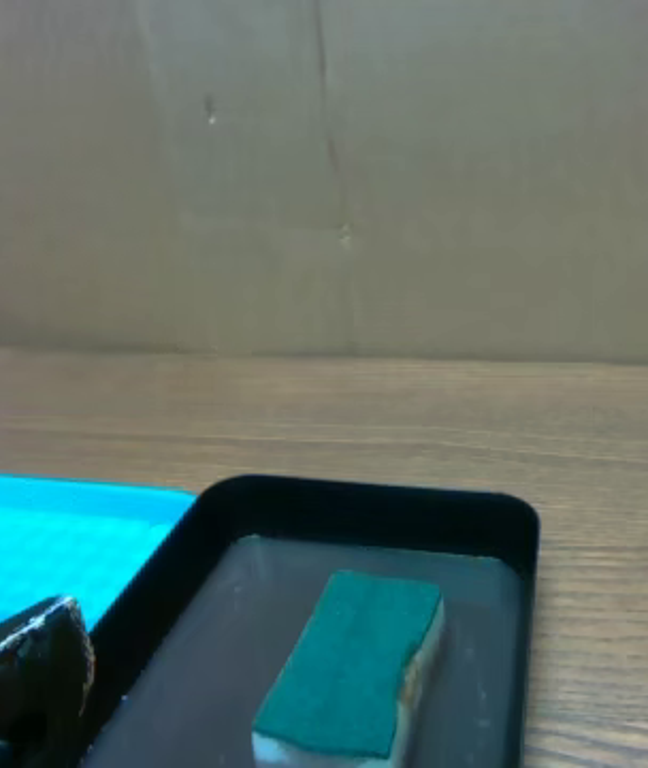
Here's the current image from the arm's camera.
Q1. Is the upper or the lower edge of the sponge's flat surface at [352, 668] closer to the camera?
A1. Lower.

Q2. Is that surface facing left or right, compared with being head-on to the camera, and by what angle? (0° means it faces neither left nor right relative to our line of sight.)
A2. 8 deg left.

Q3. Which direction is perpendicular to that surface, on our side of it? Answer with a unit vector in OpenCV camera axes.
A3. (-0.10, -0.90, -0.42)

